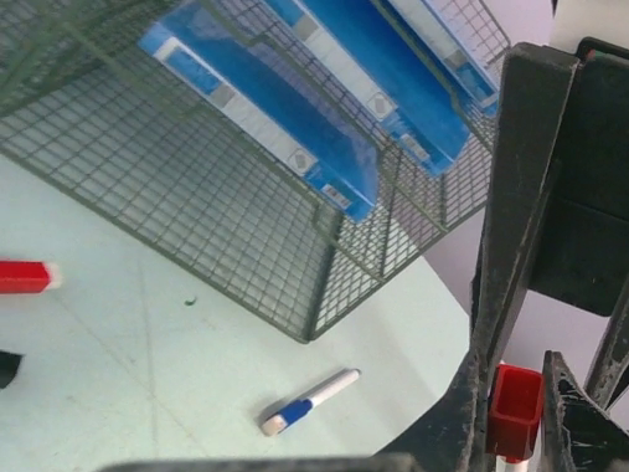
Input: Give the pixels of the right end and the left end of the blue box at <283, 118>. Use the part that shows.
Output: <379, 200> and <163, 14>
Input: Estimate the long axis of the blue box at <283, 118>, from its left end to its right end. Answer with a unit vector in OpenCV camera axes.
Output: (0.75, 0.58, 0.32)
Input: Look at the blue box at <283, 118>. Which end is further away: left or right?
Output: Right
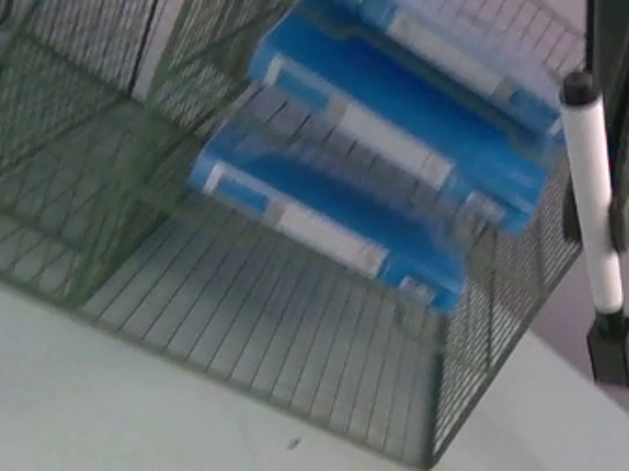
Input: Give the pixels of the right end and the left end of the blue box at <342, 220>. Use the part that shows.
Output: <467, 284> and <201, 148>
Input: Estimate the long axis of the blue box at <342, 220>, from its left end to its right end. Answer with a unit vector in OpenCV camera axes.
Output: (0.90, 0.43, 0.09)
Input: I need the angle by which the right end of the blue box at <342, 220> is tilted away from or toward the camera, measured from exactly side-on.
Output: 7 degrees away
